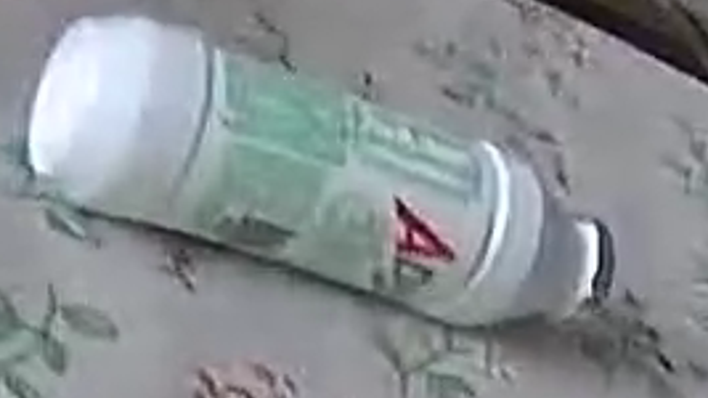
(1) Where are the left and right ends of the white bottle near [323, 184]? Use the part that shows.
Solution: [37, 90] and [604, 296]
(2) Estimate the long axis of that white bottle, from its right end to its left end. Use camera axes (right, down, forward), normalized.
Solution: [-0.85, -0.31, -0.44]
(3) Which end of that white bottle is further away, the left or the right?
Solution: right
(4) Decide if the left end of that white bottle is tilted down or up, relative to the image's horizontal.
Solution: up
